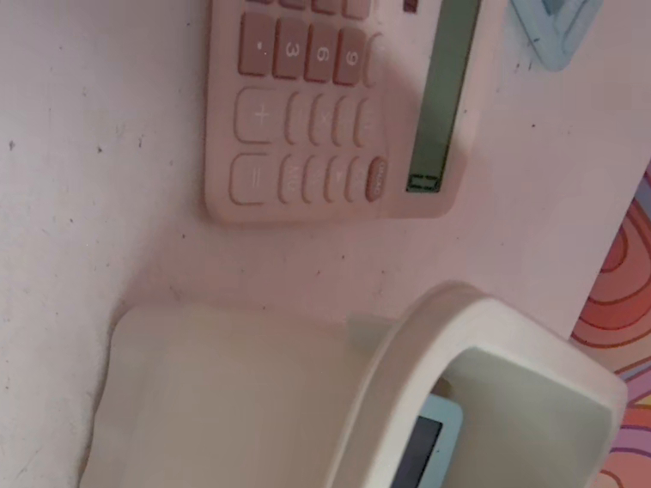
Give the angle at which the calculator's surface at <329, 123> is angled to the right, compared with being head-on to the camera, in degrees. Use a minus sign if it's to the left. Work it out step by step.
Normal (right, down, forward): x=0.72, y=0.14, z=-0.68
Result: 46
